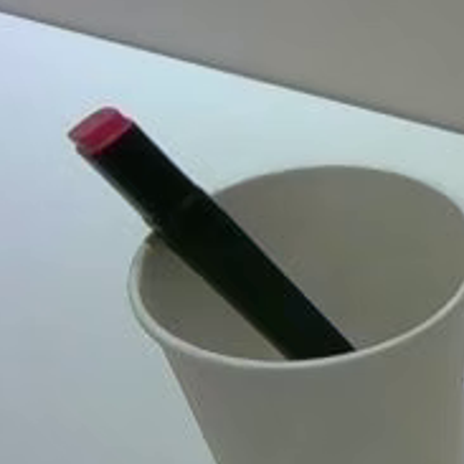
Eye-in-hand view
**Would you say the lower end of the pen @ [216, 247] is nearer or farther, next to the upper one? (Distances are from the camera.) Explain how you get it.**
Ends: lower [332, 366]; upper [88, 116]
Axis, upper to lower (right, down, forward): [0.60, 0.71, 0.36]
Result: farther

